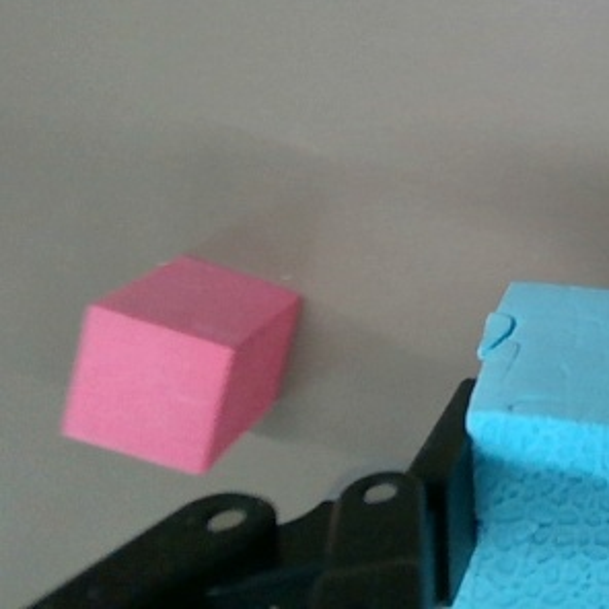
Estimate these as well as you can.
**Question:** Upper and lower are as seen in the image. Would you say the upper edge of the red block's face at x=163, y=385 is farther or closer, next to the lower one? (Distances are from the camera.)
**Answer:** Closer

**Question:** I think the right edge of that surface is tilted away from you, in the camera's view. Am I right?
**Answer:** No

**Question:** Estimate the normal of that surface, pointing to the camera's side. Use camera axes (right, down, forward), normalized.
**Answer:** x=-0.41, y=0.36, z=-0.84

